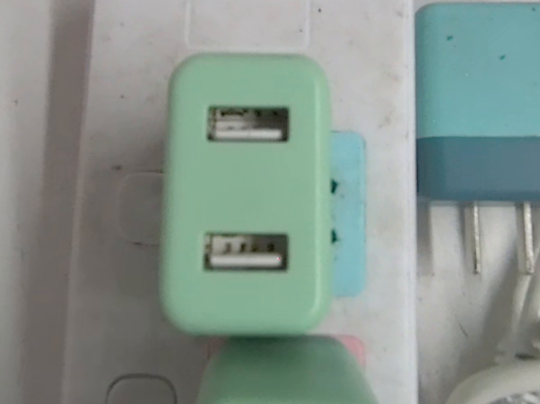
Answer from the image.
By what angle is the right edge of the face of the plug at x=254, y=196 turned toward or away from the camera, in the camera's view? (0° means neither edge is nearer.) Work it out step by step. Normal (right, down, forward): (0.00, -0.08, -1.00)
Result: Toward by 2 deg
